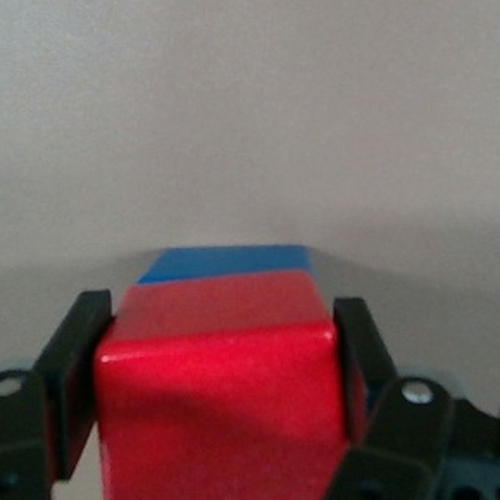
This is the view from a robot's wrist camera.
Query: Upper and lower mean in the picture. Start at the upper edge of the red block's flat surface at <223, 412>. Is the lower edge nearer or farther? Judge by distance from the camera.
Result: farther
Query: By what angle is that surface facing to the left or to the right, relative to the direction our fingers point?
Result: 3 degrees right
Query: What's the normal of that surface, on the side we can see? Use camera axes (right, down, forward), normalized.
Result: (0.03, 0.25, -0.97)
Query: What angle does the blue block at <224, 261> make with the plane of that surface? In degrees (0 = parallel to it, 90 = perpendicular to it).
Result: 7 degrees
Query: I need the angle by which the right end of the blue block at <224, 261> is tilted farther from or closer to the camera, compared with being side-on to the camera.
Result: 6 degrees farther
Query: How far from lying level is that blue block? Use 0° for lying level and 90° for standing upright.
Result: 11 degrees
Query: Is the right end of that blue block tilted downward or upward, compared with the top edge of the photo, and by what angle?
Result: 4 degrees up
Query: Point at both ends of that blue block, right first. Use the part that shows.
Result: <309, 255> and <138, 267>
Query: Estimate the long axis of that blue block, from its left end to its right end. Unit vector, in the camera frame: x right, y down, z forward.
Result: (0.99, -0.07, 0.13)
